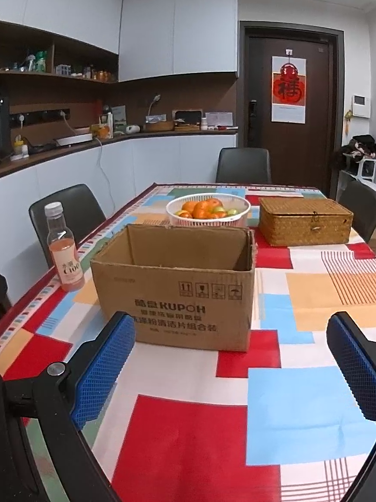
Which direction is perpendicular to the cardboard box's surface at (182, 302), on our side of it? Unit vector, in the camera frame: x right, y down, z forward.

x=-0.22, y=0.47, z=-0.86

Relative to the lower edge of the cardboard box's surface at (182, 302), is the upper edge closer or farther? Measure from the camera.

Closer.

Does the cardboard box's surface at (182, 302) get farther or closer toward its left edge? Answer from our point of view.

Farther.

